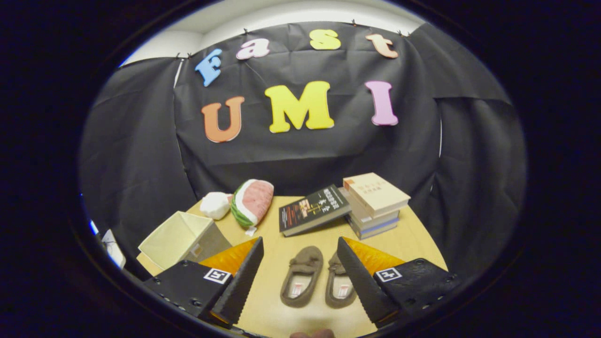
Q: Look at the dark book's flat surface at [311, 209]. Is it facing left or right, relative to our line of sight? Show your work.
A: Normal (right, down, forward): x=-0.44, y=-0.82, z=-0.38
Result: Left.
